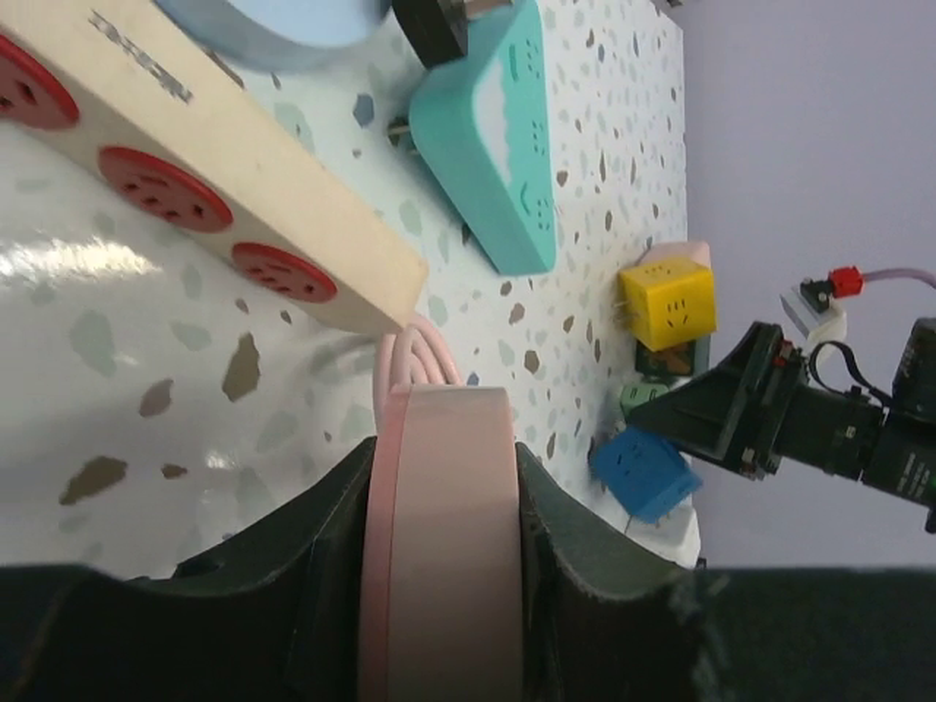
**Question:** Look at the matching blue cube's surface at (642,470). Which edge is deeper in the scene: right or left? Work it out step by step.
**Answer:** Normal (right, down, forward): (-0.53, -0.11, -0.84)
Result: left

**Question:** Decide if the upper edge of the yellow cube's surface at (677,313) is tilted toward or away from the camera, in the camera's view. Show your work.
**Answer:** Normal (right, down, forward): (0.10, 0.39, -0.92)
Result: toward

